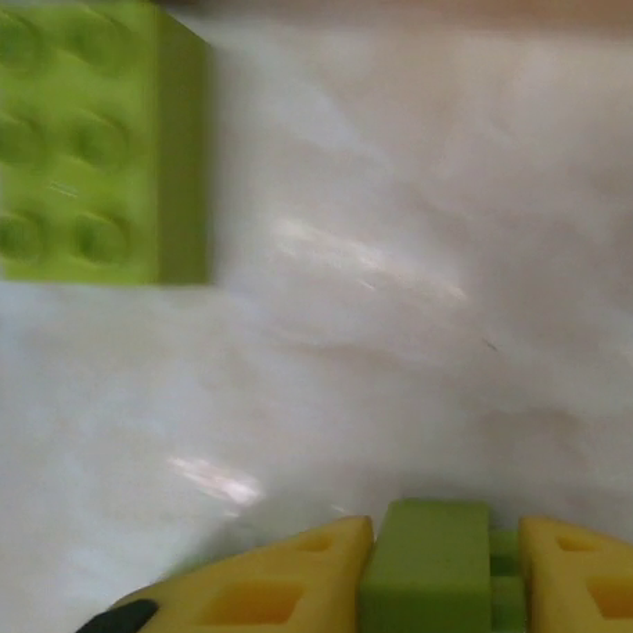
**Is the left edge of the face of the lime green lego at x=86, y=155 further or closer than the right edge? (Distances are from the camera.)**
further

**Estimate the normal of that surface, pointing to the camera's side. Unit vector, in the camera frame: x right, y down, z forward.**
[-0.39, 0.05, -0.92]

